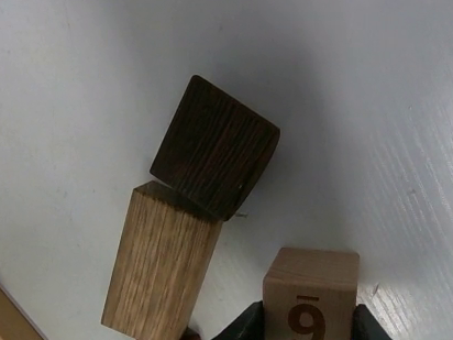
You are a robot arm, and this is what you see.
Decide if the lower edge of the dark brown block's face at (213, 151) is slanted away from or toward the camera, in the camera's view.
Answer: Away.
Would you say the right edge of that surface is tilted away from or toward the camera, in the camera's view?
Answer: Toward.
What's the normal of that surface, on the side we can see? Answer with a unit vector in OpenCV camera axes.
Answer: (-0.31, 0.20, -0.93)
